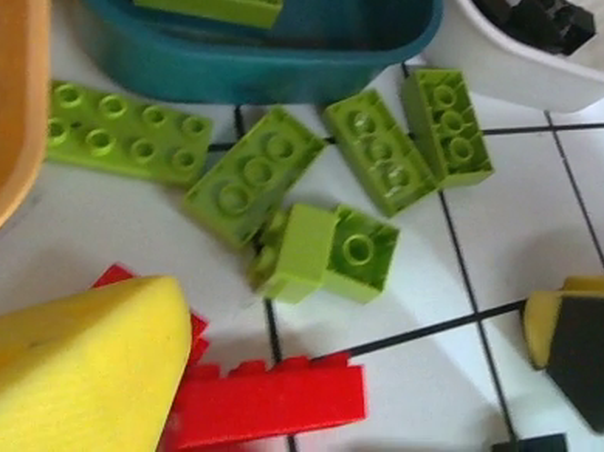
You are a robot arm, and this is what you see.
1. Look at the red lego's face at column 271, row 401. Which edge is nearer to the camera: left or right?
left
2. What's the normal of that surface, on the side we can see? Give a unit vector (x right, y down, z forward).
[0.30, -0.31, -0.90]
